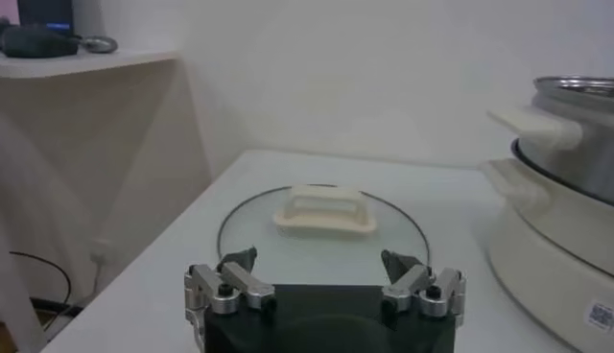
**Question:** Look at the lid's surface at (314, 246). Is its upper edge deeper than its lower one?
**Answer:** yes

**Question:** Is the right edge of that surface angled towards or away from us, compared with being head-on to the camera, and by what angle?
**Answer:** 4° away

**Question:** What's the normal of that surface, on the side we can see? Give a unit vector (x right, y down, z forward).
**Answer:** (0.03, -0.88, -0.47)

